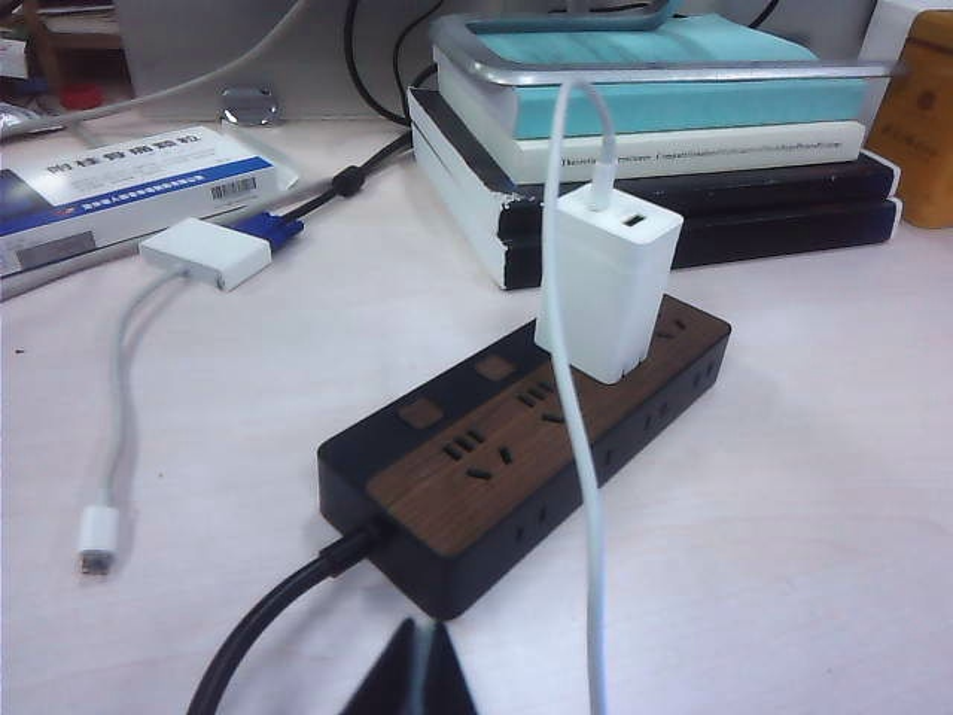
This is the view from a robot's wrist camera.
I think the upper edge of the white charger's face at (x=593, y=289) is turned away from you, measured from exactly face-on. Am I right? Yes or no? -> No.
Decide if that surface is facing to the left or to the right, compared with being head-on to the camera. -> Left.
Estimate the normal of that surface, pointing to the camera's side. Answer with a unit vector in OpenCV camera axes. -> (-0.64, 0.41, -0.66)
